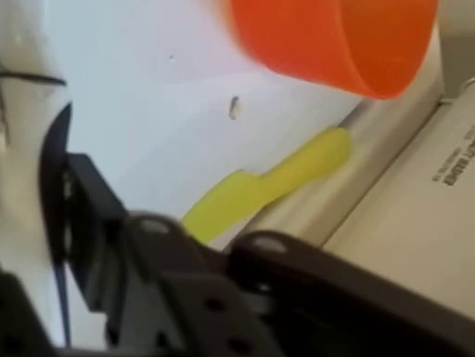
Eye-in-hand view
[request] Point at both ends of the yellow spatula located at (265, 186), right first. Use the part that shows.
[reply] (355, 140) and (184, 228)
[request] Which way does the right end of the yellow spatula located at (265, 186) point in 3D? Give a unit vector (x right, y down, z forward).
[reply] [0.50, -0.28, 0.82]
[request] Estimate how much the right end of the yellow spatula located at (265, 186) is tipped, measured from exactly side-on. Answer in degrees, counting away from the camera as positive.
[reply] 58
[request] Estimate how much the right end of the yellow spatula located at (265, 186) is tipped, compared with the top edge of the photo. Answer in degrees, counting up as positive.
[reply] 27
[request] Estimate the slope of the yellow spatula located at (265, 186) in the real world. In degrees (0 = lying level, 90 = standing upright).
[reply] 0 deg.
